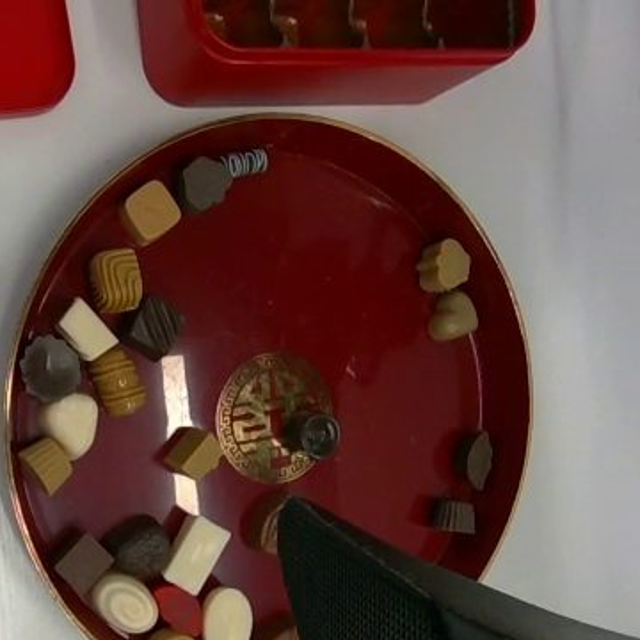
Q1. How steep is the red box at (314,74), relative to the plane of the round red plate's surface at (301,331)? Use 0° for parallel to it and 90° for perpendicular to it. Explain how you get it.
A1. Ends: right (518,76); left (135,73)
Axis, left to right (right, down, forward): [0.85, -0.05, 0.52]
Other normal: [0.57, -0.06, -0.82]
Result: 3°

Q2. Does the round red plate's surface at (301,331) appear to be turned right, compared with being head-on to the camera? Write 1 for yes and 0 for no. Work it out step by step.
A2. Normal (right, down, forward): [0.57, -0.06, -0.82]
Result: 1

